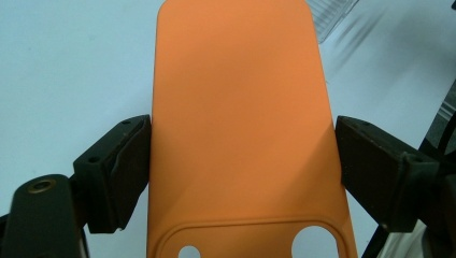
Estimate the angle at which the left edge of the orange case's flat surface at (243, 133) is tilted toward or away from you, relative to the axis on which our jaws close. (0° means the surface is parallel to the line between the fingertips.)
0 degrees.
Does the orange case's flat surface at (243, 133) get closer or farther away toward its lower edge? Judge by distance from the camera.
Closer.
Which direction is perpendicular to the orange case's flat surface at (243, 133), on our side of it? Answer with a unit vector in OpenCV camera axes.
x=0.00, y=-0.24, z=-0.97
